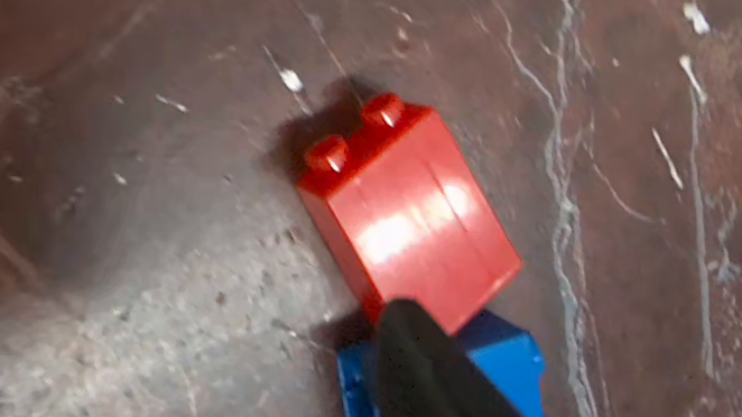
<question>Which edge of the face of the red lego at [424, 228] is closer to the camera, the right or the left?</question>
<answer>left</answer>
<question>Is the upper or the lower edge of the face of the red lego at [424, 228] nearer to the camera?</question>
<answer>upper</answer>
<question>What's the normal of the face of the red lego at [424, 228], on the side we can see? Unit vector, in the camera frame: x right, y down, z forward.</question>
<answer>x=0.49, y=0.19, z=-0.85</answer>
